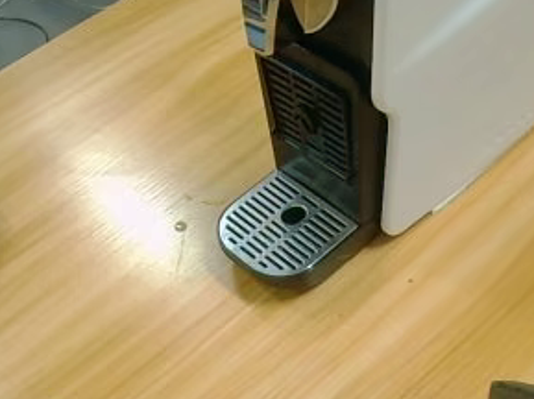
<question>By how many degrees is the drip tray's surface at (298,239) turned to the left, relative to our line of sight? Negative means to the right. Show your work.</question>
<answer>Normal (right, down, forward): x=-0.11, y=-0.73, z=-0.67
Result: 5</answer>
